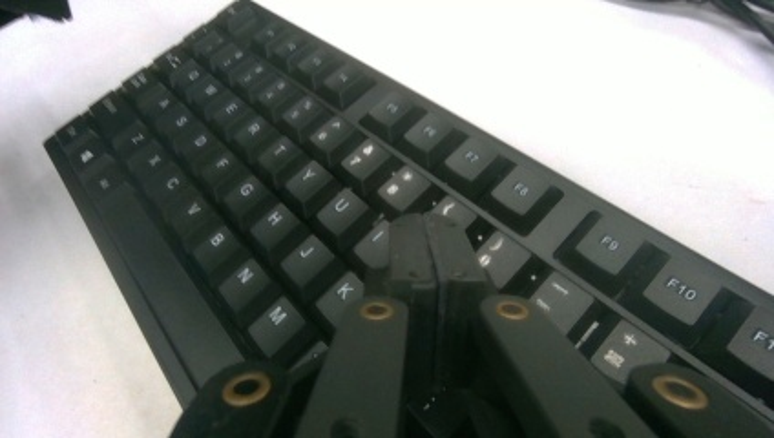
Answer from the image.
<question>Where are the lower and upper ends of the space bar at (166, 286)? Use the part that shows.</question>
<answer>(219, 375) and (110, 191)</answer>
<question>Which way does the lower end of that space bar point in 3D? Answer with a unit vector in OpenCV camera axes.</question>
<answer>x=0.66, y=0.57, z=-0.49</answer>
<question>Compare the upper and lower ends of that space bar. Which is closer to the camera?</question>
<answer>Lower</answer>
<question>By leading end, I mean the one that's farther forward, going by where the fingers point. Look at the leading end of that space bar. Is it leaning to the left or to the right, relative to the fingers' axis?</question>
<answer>Left</answer>
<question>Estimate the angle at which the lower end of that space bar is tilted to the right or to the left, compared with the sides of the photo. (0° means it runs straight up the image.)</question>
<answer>31° right</answer>
